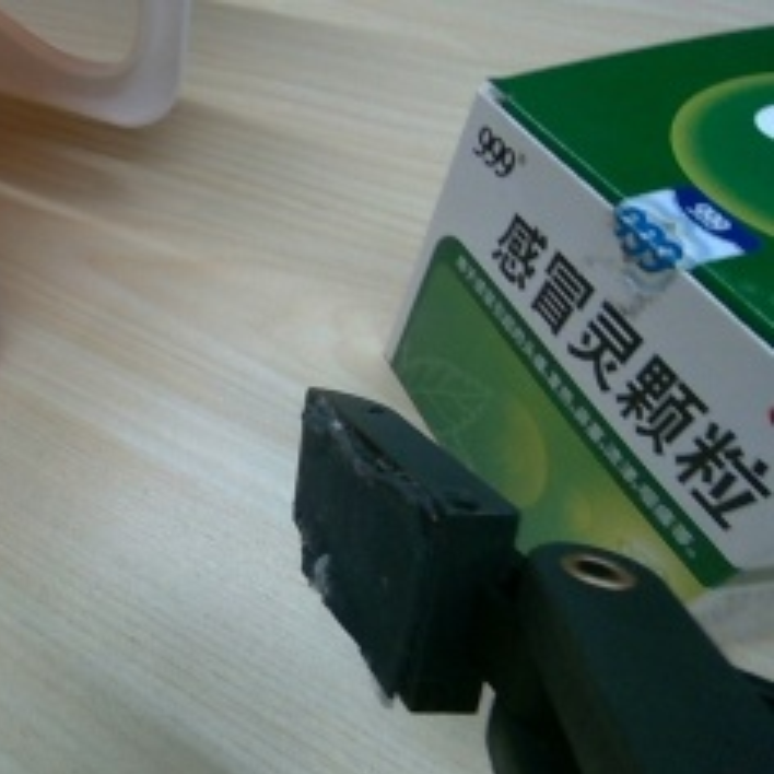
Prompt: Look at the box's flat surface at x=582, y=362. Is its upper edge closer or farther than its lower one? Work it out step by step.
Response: Normal (right, down, forward): x=-0.87, y=0.17, z=-0.46
Result: Closer

